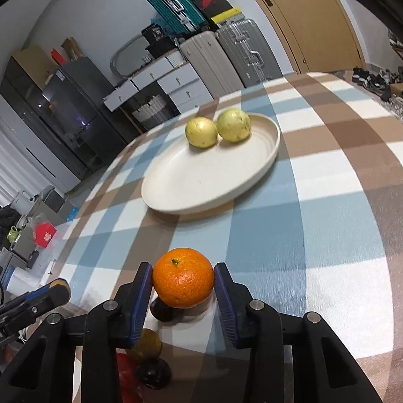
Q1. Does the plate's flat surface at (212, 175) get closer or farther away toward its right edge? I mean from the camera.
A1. Closer

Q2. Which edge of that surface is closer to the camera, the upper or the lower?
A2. The lower edge

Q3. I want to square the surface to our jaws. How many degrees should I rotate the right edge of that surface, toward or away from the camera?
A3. Turn it away from the camera by 31°

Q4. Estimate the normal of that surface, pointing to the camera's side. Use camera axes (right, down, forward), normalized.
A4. [-0.46, -0.65, -0.61]

